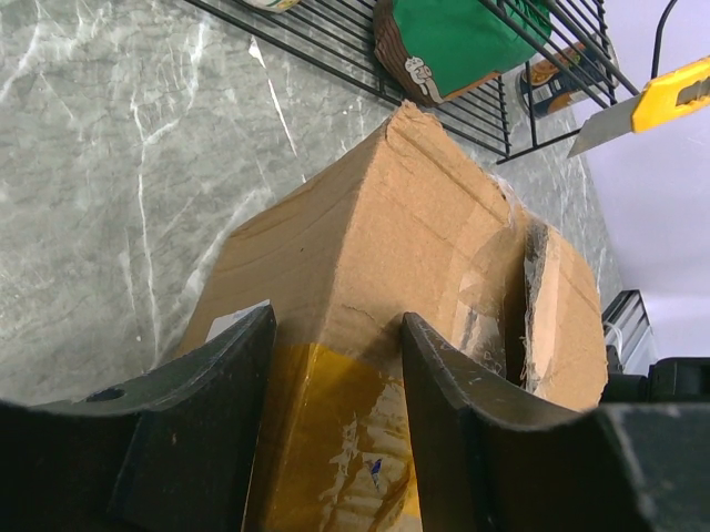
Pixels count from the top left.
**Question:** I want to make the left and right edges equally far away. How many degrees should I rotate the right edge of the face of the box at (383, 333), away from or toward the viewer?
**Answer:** Turn it 42 degrees toward the viewer

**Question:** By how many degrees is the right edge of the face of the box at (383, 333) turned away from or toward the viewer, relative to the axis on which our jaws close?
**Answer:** 38 degrees away

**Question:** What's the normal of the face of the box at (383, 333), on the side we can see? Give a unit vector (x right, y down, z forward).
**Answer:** (0.62, -0.13, -0.78)

